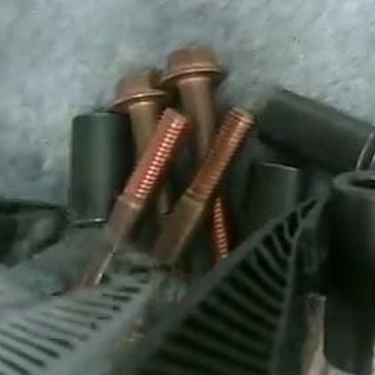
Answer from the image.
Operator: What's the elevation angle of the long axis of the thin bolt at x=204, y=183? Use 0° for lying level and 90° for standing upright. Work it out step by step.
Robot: Ends: upper x=245, y=111; lower x=160, y=262
Axis, lower to upper (right, down, forward): x=0.46, y=-0.88, z=-0.15
Up: x=-0.50, y=-0.14, z=-0.86
Result: 2°
